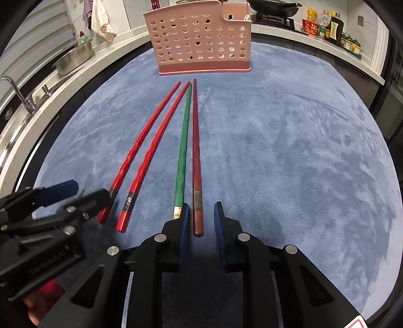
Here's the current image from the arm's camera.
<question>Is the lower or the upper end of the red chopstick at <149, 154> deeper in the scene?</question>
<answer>The upper end</answer>
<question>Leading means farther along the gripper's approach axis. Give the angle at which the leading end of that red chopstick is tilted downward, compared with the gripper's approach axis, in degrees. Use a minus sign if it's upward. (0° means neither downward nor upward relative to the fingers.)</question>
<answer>-46</answer>
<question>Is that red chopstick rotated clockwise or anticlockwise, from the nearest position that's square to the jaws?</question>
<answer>Clockwise</answer>
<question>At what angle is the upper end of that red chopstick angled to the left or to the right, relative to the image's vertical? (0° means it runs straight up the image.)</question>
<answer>25 degrees to the right</answer>
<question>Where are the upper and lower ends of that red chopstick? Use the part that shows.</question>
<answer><189, 81> and <120, 232></answer>
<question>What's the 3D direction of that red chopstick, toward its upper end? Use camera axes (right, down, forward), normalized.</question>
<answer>(0.22, -0.83, 0.51)</answer>
